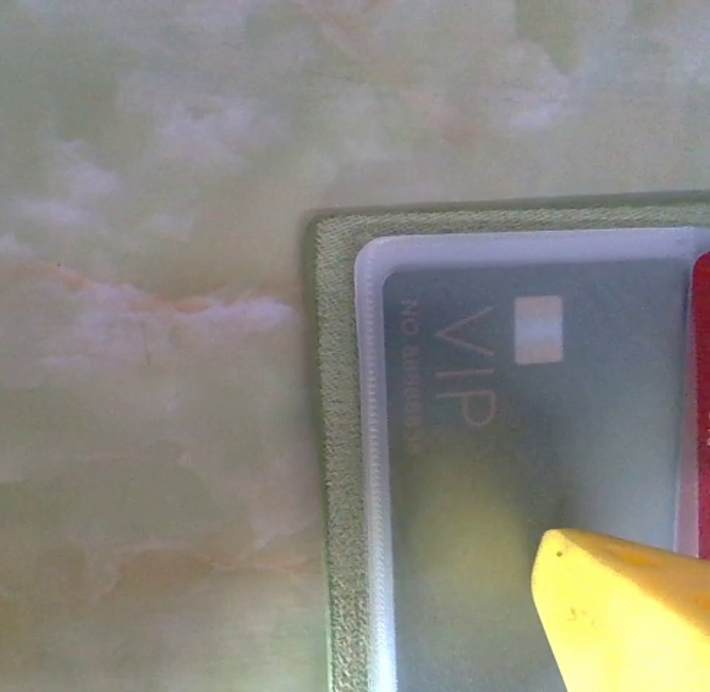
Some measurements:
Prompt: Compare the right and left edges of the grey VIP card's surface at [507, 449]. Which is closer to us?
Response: The left edge

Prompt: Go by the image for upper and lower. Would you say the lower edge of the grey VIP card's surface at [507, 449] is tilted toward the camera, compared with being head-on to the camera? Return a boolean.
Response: False

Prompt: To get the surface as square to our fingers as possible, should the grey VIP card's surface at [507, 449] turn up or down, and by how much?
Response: Turn it down by 24°

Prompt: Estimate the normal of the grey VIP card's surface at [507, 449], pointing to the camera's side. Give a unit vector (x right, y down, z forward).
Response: [0.21, 0.09, -0.97]

